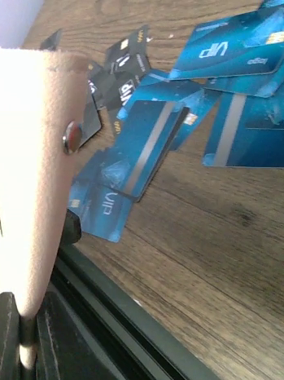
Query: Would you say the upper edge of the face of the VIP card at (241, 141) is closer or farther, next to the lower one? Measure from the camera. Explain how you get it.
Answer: Normal (right, down, forward): (-0.58, -0.35, -0.74)
Result: farther
